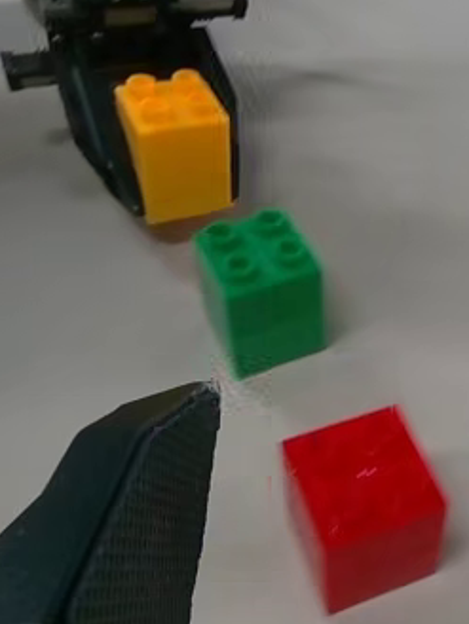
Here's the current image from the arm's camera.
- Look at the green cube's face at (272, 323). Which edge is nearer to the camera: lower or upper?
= Upper.
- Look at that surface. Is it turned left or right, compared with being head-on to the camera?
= Right.
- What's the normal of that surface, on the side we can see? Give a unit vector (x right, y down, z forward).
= x=0.32, y=0.64, z=-0.70
